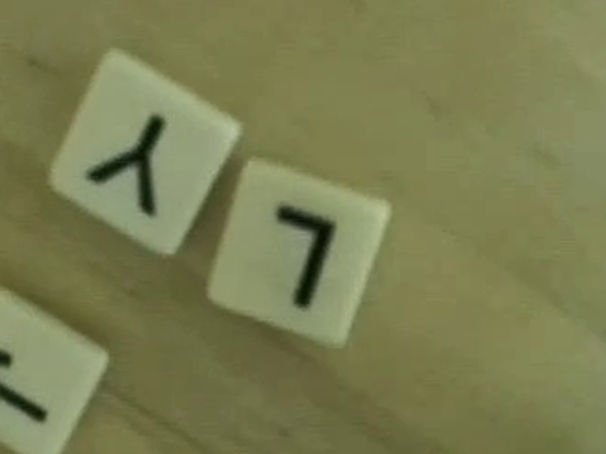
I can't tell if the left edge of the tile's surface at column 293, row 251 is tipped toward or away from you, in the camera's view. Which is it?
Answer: Away from me.
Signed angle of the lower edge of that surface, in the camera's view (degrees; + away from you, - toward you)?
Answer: 11
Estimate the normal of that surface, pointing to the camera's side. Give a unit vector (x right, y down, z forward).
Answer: [-0.15, 0.17, -0.97]
